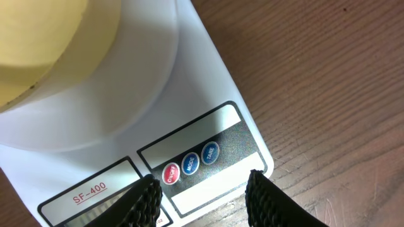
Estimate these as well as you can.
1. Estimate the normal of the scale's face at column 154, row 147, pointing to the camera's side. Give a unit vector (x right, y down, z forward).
[0.07, 0.15, -0.99]
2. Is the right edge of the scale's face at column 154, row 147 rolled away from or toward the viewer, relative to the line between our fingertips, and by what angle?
4 degrees away from the viewer.
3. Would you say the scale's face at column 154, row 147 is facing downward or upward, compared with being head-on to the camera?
Downward.
